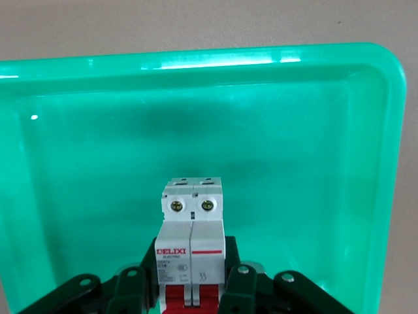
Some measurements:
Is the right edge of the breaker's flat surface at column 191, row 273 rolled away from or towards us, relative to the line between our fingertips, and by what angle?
3 deg towards

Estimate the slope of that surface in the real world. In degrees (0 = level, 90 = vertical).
11 deg

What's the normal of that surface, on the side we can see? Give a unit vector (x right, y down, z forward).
(-0.04, 0.05, -1.00)

